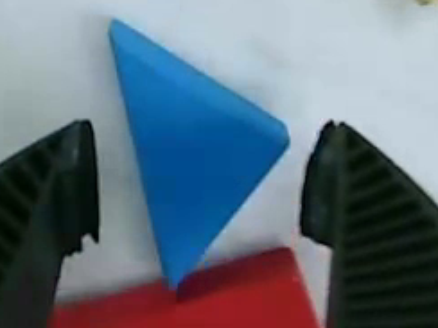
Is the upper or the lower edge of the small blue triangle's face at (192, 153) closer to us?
The upper edge
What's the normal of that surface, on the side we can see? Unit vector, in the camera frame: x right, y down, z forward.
x=0.02, y=0.42, z=-0.91
